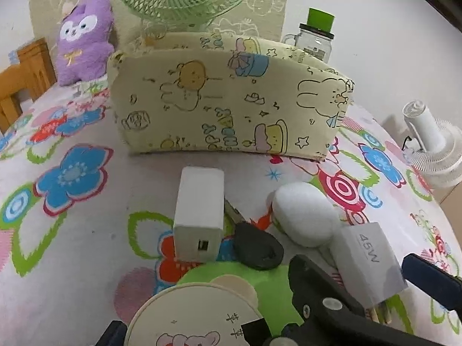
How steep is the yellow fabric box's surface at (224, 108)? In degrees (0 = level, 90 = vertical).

87 deg

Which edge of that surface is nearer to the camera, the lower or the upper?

The upper edge

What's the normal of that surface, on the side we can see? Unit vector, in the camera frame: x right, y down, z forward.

(0.10, 0.70, -0.71)

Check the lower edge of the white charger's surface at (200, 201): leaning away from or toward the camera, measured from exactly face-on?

Toward the camera

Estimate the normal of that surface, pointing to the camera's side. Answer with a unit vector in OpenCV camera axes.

(0.14, -0.73, -0.66)

